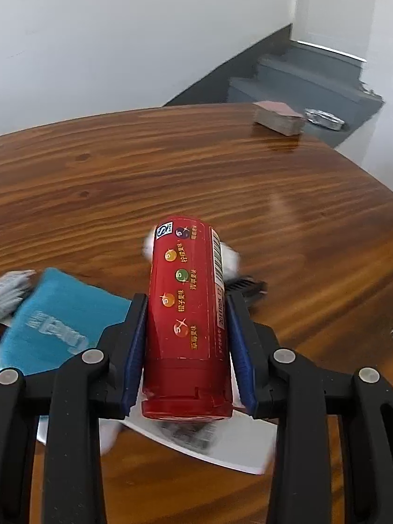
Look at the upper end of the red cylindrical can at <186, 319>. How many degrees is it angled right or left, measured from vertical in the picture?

Right by 1 deg.

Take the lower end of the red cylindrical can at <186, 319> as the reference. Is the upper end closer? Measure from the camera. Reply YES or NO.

NO

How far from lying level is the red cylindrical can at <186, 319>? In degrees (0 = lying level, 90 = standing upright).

12 deg.

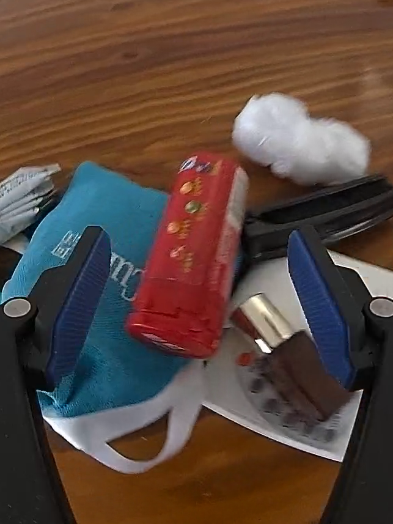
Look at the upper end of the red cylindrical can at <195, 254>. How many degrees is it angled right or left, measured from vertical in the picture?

Right by 15 deg.

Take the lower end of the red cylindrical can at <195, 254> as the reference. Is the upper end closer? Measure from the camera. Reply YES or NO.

NO

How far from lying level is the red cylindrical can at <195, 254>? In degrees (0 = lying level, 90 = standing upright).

5 deg.

